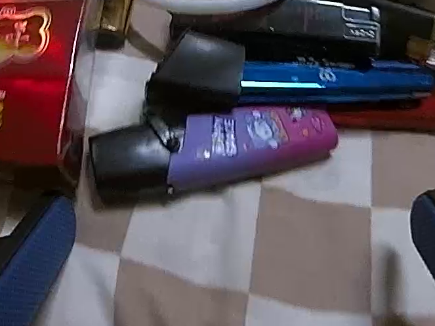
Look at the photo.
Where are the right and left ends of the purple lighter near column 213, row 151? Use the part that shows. column 334, row 125 and column 92, row 174
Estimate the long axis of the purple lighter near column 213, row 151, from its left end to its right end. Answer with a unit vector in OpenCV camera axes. (0.94, -0.20, 0.27)
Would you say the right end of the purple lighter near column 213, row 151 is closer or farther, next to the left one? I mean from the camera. farther
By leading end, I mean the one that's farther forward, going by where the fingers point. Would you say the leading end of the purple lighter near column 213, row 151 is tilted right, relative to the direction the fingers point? yes
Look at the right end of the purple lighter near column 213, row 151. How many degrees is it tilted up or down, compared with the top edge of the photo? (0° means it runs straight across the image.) up by 11°
